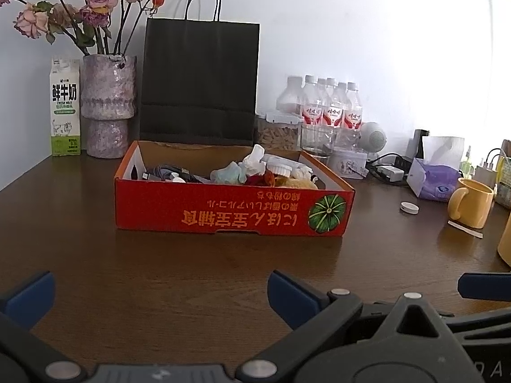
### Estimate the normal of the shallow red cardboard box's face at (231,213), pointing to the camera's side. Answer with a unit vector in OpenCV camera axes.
x=0.21, y=0.41, z=-0.89

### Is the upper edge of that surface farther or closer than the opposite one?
closer

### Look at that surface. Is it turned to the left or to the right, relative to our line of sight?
right

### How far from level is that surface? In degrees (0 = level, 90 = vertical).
87°

